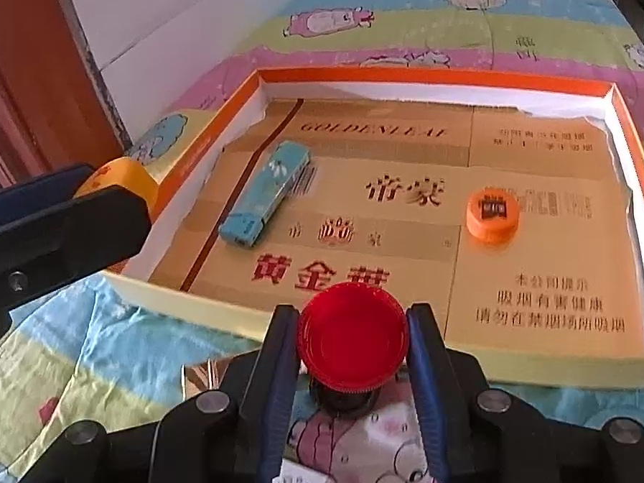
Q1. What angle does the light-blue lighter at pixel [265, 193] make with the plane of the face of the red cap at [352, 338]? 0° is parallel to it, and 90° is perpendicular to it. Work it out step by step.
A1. Ends: lower [231, 245]; upper [301, 142]
Axis, upper to lower (right, down, forward): (-0.42, 0.78, -0.47)
Other normal: (-0.18, -0.31, -0.93)
Result: 16°

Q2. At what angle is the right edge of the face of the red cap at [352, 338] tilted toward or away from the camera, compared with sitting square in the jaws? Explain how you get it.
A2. Normal (right, down, forward): (-0.18, -0.31, -0.93)
Line between the fingertips: (1.00, 0.01, -0.07)
Result: 7° toward

